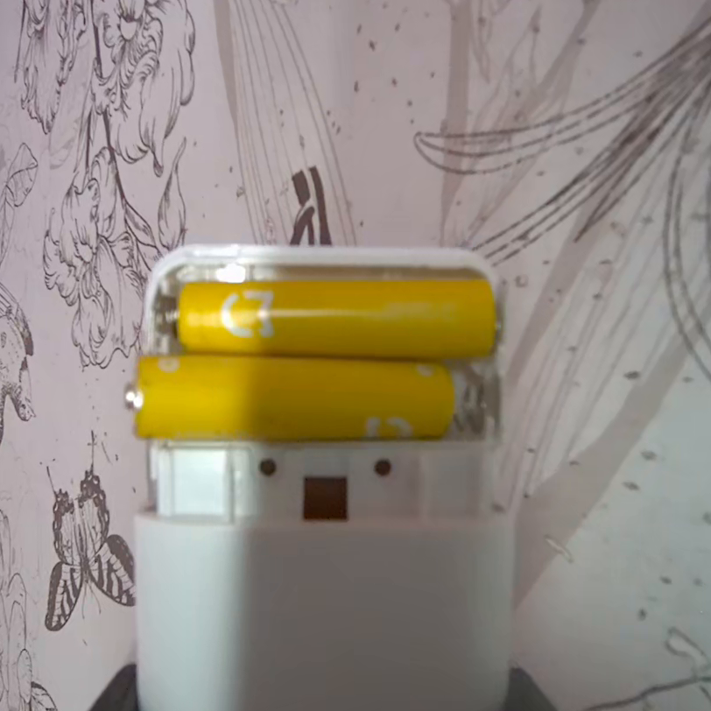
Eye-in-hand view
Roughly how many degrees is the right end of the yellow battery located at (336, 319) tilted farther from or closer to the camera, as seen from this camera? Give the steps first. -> Ends: right (496, 319); left (177, 320)
Axis, left to right (right, down, forward): [1.00, -0.01, 0.08]
Result: 3° farther from the camera
